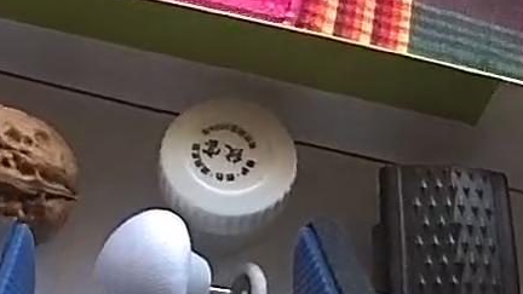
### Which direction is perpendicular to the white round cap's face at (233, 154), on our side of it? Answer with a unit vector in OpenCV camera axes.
[0.14, -0.57, -0.81]

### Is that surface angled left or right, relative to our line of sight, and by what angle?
Right by 8°.

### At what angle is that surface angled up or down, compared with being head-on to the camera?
Up by 35°.

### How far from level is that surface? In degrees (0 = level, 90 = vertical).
2°.

